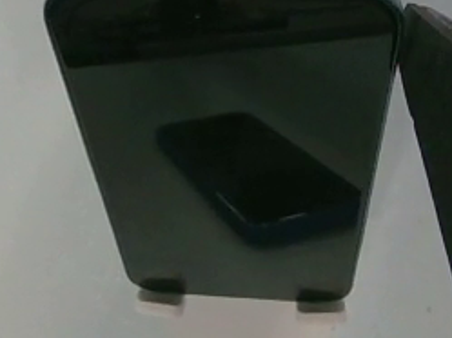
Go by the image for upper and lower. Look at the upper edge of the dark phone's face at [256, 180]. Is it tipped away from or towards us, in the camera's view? towards
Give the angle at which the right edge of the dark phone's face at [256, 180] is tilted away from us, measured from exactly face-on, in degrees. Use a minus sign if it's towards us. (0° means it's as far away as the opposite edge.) 5
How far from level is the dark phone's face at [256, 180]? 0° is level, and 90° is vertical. 54°
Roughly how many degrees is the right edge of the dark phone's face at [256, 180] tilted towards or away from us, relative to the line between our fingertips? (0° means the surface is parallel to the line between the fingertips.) 0°
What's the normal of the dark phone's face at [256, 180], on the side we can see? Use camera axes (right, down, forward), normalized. (0.02, 0.86, -0.51)
